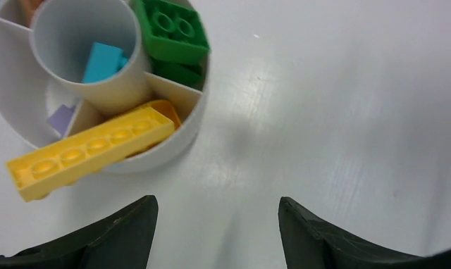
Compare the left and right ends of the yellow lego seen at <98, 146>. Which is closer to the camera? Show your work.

Ends: right <169, 113>; left <14, 185>
Axis, left to right (right, down, forward): (0.71, -0.41, 0.58)
Result: Left.

